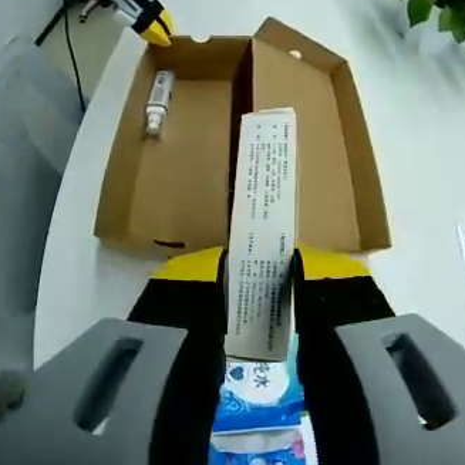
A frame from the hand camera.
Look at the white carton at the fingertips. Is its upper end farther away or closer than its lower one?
farther away
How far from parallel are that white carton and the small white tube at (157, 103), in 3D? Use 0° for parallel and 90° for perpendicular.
3°
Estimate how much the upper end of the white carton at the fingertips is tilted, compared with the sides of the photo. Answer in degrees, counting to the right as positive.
4
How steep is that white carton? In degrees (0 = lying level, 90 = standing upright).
4°
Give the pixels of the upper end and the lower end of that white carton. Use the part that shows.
(272, 107) and (252, 359)
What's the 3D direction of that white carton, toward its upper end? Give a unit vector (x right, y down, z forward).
[0.11, -0.97, 0.20]
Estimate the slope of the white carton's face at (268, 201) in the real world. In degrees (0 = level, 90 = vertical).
13°
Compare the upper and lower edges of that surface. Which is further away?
upper
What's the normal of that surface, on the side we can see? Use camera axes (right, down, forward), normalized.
[-0.23, -0.20, -0.95]
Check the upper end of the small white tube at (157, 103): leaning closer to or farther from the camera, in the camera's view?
farther
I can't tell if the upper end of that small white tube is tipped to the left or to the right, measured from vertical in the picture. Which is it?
right
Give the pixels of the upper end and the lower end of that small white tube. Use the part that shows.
(167, 70) and (149, 135)
